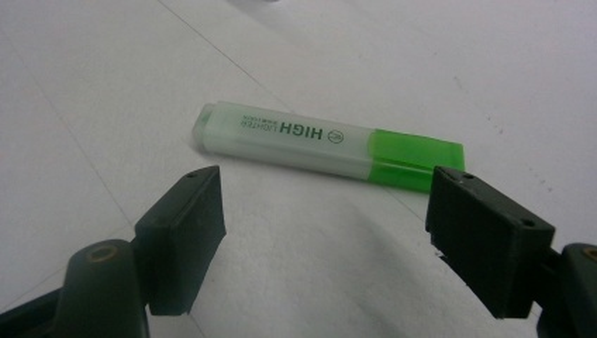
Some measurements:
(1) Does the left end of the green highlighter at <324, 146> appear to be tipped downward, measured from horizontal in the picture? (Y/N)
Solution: N
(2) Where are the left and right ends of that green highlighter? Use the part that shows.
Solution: <194, 120> and <462, 174>
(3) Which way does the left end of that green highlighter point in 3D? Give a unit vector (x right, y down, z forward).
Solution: [-0.98, -0.20, 0.06]
